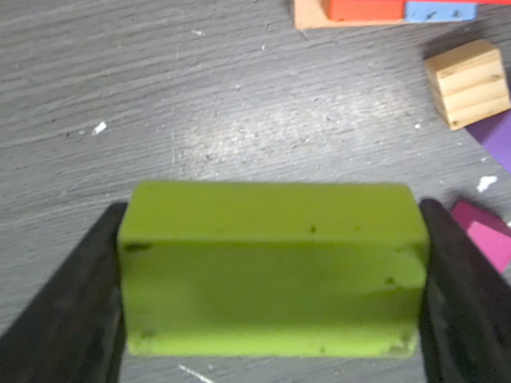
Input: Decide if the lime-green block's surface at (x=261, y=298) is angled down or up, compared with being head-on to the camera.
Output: down
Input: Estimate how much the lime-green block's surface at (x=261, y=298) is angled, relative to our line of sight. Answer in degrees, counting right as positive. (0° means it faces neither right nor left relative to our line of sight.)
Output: 1
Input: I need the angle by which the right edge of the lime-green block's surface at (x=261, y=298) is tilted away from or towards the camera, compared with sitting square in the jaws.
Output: 0°
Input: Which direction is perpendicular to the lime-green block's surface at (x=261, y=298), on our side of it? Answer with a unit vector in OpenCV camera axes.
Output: x=0.00, y=0.65, z=-0.76
